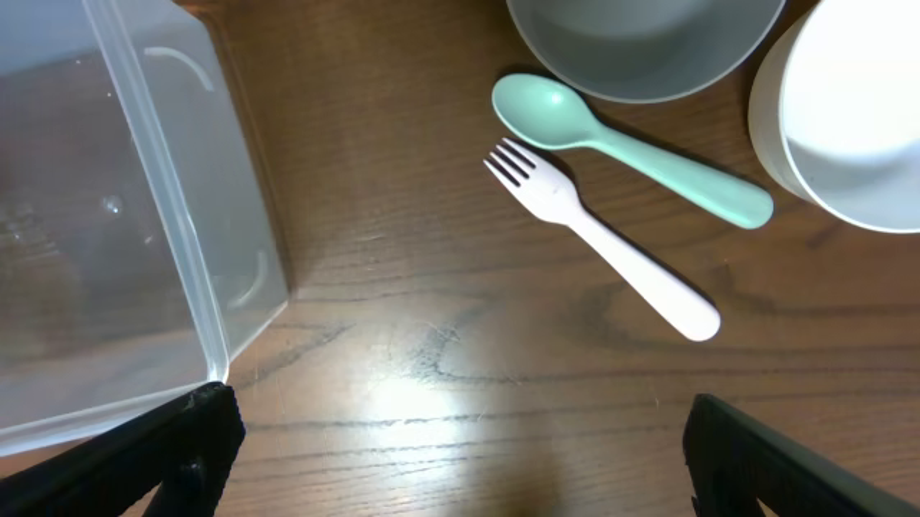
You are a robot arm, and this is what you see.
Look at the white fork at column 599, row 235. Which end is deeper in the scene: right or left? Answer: the right end
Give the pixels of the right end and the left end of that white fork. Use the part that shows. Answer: column 715, row 333 and column 494, row 148
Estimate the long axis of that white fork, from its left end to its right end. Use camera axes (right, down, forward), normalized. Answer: (0.78, 0.62, 0.11)
